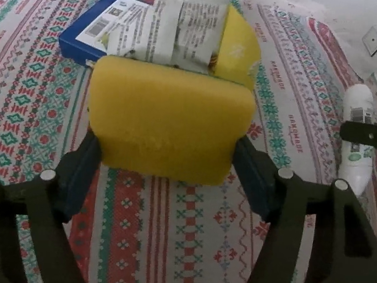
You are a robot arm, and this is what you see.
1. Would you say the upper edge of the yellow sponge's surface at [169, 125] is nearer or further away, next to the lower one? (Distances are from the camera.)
Nearer
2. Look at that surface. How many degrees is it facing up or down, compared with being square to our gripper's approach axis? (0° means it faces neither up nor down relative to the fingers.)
Down by 3°
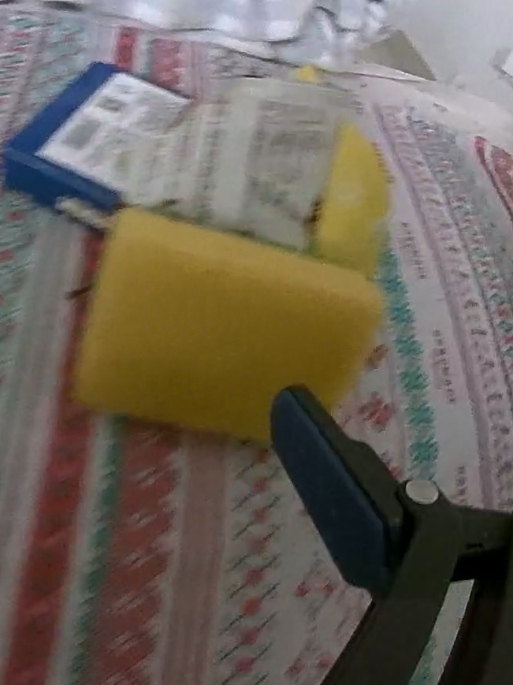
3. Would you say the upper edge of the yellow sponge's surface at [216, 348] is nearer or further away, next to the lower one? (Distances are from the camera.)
Nearer
